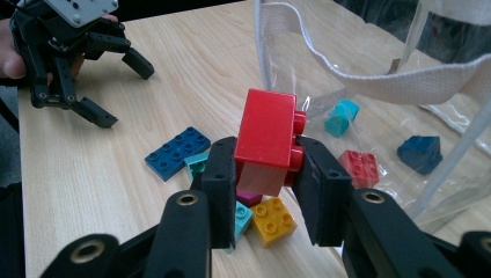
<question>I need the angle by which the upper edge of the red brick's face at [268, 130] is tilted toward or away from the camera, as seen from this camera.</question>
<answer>31° away</answer>
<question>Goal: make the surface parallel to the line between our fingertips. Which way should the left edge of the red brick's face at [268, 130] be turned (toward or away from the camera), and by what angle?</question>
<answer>turn it 1° away from the camera</answer>
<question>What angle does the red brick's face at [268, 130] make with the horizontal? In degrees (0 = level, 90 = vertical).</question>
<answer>10°</answer>
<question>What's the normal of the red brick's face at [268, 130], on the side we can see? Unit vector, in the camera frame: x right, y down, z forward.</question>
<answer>(0.02, -0.49, -0.87)</answer>
